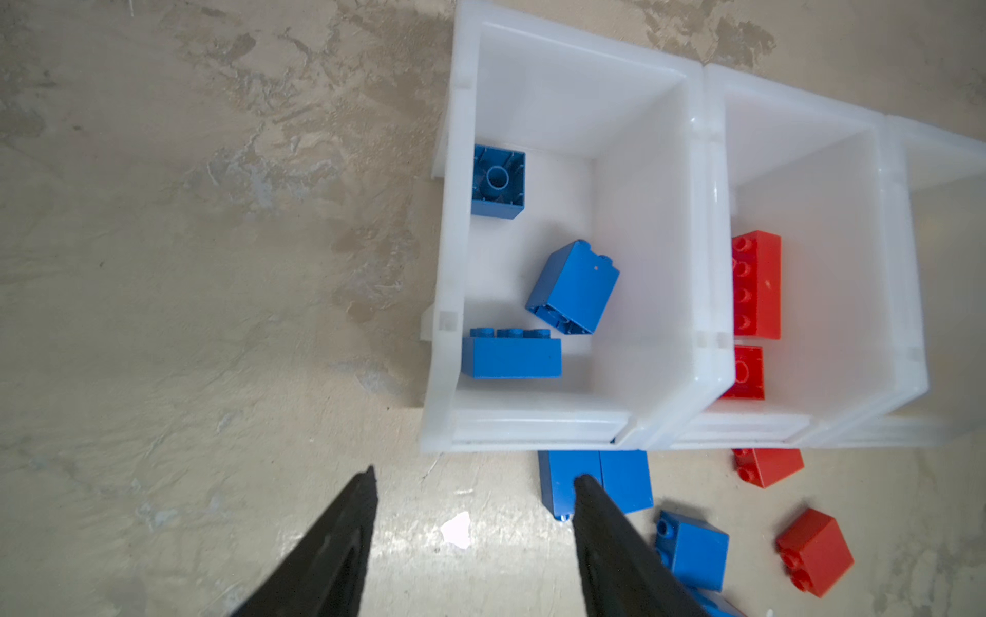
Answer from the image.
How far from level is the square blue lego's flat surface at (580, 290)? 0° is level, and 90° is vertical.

1°

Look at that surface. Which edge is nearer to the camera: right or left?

The left edge

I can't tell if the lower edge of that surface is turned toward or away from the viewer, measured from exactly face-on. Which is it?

Toward the viewer

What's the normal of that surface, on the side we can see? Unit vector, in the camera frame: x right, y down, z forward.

x=0.25, y=-0.10, z=-0.96

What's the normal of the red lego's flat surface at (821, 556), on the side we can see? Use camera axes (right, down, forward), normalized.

x=0.25, y=-0.12, z=-0.96

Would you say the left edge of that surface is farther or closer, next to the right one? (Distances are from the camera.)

Closer

